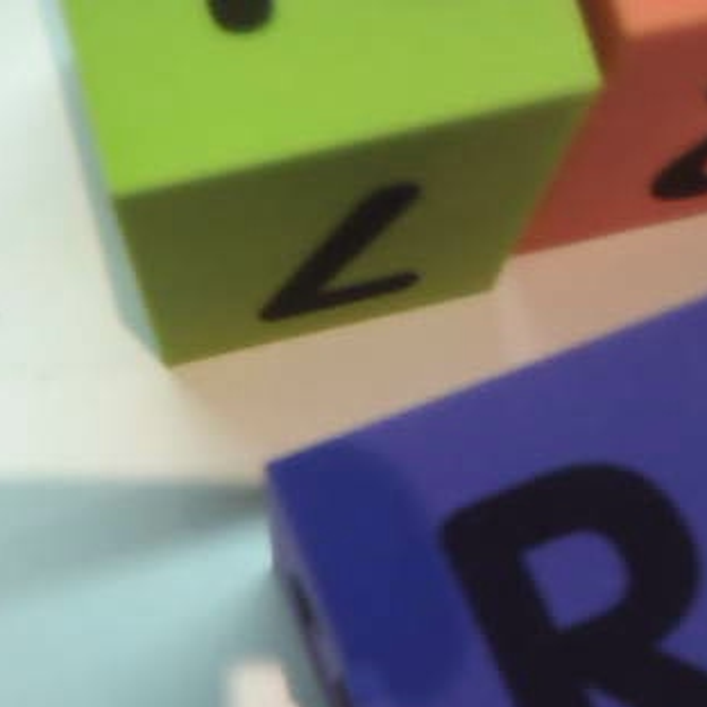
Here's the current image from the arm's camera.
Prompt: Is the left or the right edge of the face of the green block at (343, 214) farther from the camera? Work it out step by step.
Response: Normal (right, down, forward): (0.27, 0.91, -0.30)
Result: Right

